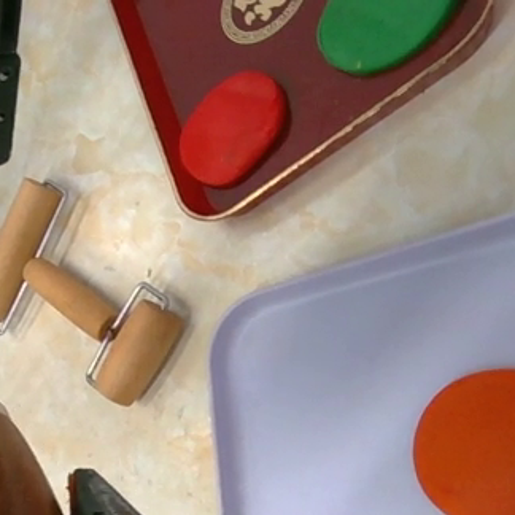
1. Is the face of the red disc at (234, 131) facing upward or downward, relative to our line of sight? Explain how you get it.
Normal (right, down, forward): (-0.48, -0.26, -0.84)
Result: upward
